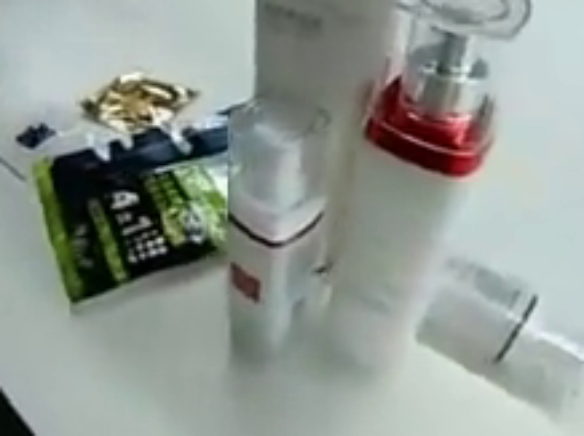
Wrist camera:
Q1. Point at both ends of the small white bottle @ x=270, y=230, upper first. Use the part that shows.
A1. x=280, y=100 and x=261, y=361

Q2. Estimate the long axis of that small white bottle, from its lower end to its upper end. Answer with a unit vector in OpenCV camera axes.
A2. (0.08, -0.75, -0.65)

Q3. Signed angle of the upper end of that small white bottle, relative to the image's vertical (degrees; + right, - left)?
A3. 4

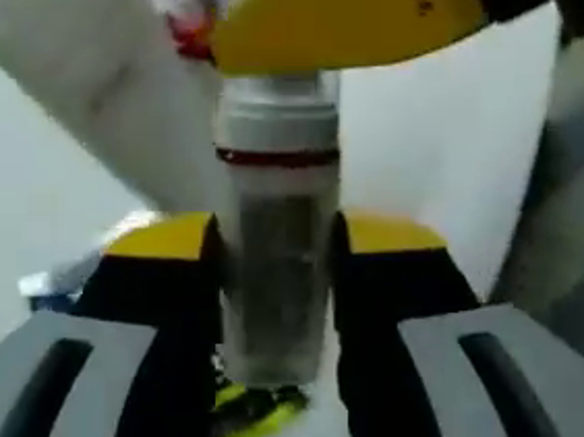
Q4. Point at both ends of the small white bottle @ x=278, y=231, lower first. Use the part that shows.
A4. x=268, y=387 and x=286, y=71

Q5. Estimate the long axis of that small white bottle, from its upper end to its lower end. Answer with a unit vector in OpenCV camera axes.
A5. (-0.05, 0.87, 0.49)

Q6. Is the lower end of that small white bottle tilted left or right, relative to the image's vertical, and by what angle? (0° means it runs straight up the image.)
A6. Left by 3 degrees

